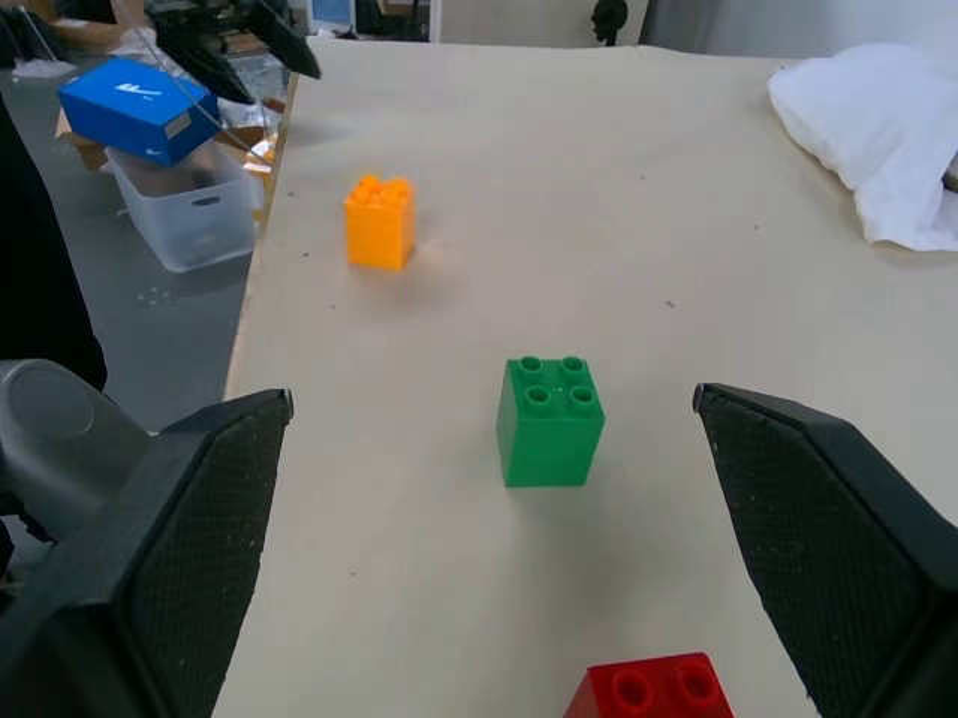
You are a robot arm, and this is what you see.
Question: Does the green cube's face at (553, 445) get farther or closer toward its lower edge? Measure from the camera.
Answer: farther

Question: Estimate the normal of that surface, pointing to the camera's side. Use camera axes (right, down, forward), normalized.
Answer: [0.06, 0.63, -0.77]

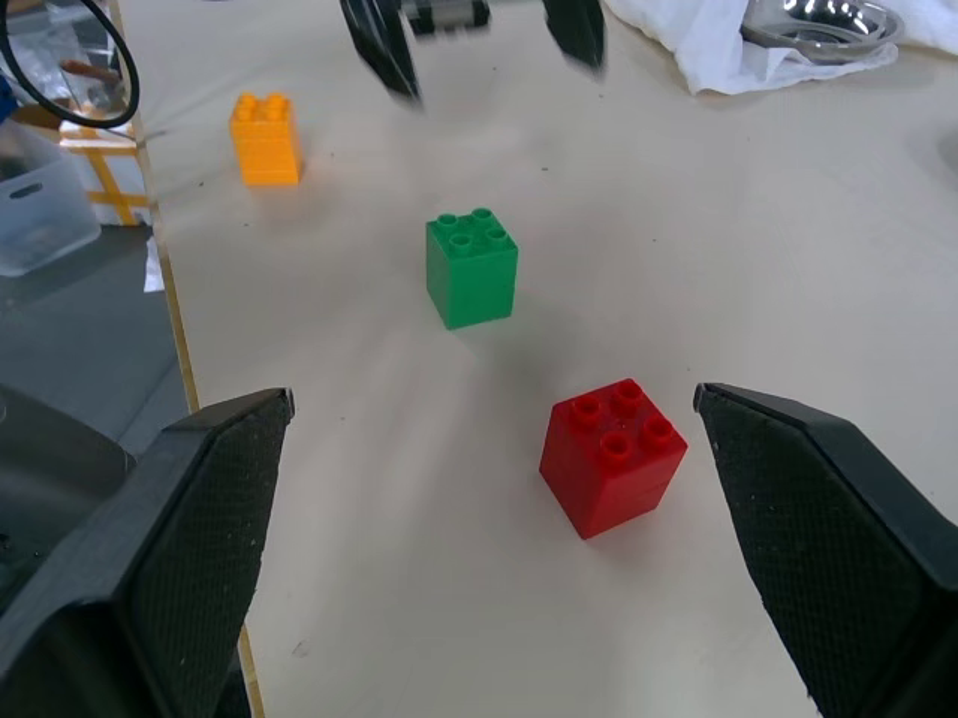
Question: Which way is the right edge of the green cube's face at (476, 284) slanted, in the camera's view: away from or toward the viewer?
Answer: away

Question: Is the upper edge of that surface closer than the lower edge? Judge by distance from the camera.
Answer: yes

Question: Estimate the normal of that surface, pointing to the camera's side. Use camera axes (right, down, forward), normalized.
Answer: [0.33, 0.67, -0.67]

